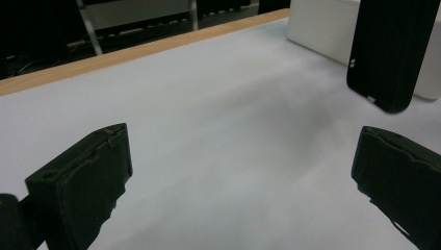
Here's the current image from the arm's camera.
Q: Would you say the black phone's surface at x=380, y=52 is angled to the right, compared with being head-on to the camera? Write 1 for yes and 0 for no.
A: 0
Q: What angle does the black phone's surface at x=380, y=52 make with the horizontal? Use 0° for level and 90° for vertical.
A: 89 deg.
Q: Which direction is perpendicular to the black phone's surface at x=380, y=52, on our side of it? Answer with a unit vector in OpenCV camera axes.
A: (-0.97, 0.18, -0.18)
